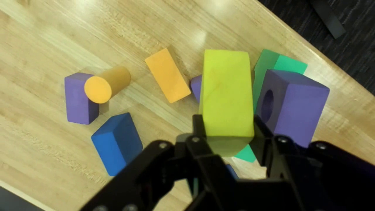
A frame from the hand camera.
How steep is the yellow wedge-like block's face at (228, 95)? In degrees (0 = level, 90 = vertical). 44°
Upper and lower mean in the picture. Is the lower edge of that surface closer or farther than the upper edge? closer
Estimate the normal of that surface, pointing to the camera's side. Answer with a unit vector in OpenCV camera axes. (0.01, -0.39, -0.92)
